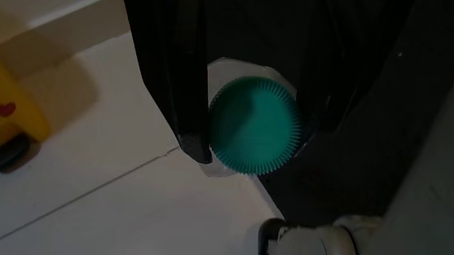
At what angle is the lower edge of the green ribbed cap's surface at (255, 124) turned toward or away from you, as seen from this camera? 2° away from me
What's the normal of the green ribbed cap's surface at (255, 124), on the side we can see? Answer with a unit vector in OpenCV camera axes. x=-0.01, y=0.04, z=-1.00
